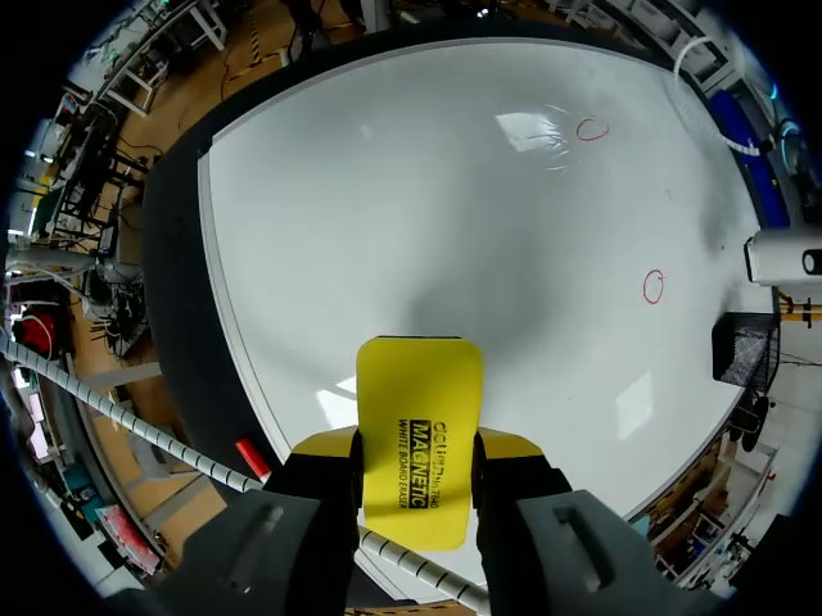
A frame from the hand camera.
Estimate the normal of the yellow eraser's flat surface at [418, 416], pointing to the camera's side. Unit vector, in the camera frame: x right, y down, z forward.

(-0.05, -0.11, -0.99)

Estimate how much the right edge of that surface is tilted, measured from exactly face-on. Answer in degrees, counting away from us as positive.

-1

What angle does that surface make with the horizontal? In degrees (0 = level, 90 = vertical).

6 degrees

